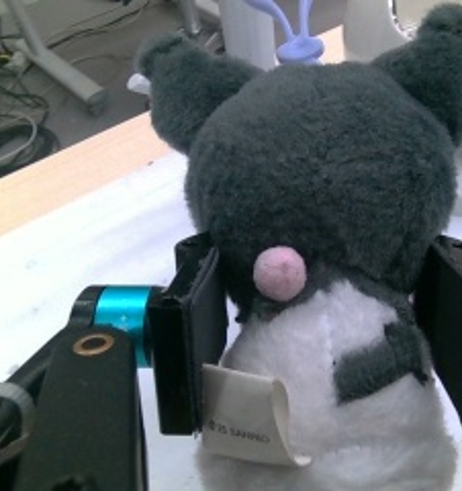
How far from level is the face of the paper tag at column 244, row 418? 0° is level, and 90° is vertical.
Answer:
50°
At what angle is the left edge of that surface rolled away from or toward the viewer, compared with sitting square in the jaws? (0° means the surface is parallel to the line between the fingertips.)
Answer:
22° away from the viewer
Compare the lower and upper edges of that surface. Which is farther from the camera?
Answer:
the lower edge
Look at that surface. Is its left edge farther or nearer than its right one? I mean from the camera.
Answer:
farther
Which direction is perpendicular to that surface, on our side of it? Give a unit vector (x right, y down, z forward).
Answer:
[-0.47, 0.20, -0.86]
